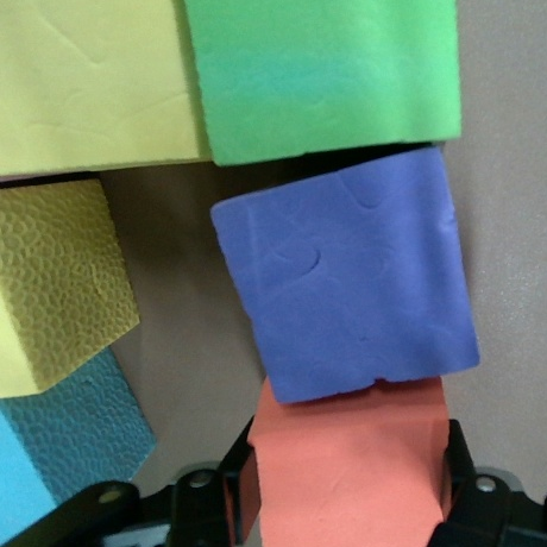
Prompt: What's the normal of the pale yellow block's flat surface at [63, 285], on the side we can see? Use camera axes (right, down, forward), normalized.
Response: x=0.96, y=-0.12, z=-0.26

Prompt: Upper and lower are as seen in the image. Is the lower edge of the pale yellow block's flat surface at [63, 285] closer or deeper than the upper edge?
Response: closer

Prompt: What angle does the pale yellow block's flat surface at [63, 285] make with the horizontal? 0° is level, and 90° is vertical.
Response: 86°

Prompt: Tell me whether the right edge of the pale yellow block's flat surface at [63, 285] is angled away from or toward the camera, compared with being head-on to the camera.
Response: away

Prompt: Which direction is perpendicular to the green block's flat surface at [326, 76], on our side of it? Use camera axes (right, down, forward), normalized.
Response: x=-0.29, y=0.31, z=-0.91

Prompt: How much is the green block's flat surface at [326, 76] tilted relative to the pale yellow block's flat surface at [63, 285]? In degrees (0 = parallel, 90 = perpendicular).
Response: 85°

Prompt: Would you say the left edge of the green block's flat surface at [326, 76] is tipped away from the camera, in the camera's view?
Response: yep

